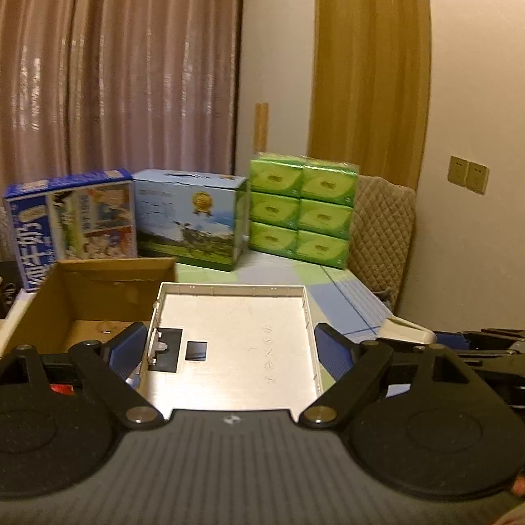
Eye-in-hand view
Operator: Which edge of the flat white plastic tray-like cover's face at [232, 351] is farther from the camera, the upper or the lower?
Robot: Upper
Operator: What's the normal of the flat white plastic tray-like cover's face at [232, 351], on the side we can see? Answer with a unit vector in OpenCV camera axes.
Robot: [0.03, -0.72, -0.69]
